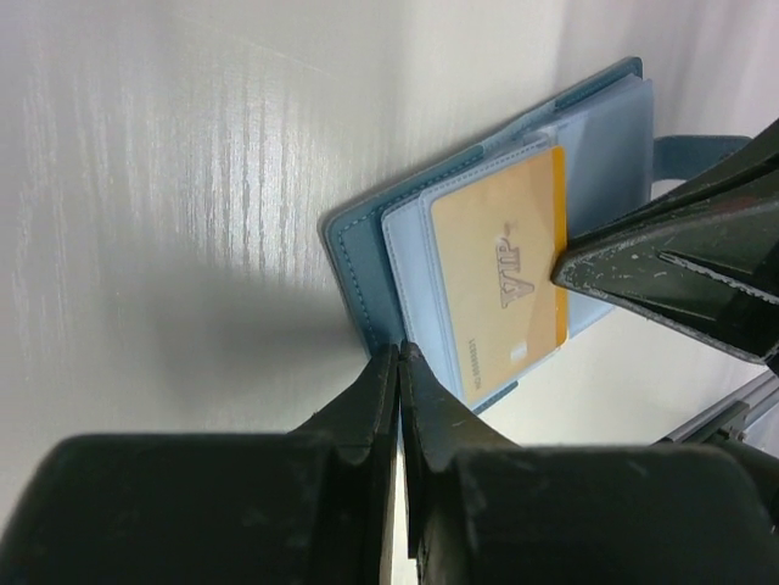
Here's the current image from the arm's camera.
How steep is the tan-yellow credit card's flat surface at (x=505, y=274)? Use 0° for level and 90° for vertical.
4°
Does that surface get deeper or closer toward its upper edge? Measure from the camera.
closer
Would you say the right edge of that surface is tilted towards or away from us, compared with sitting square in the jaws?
away from us
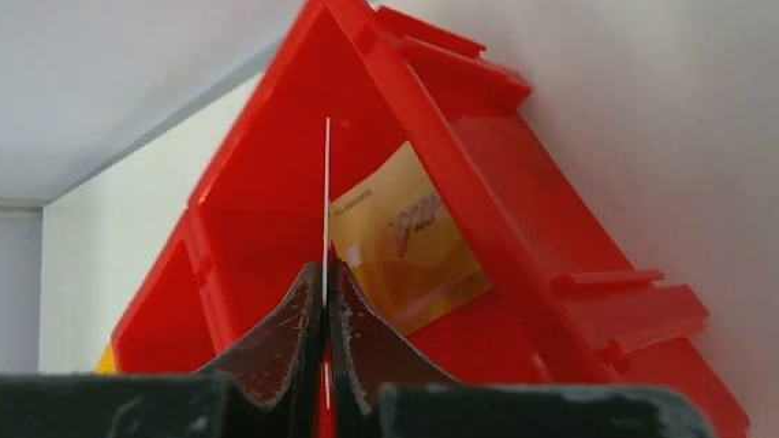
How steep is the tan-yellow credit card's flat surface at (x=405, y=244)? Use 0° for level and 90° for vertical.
3°
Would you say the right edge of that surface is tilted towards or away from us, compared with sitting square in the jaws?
towards us
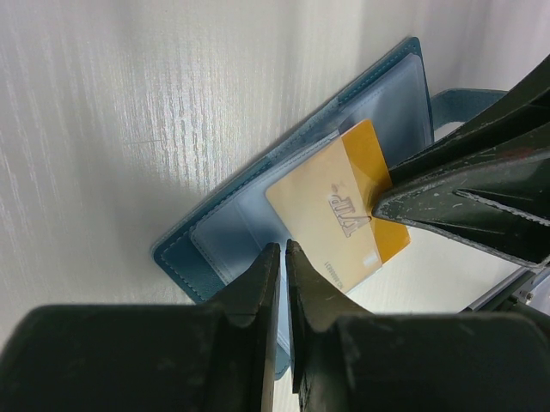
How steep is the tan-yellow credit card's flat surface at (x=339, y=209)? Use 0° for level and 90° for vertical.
12°
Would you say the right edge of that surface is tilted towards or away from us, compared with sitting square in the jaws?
away from us
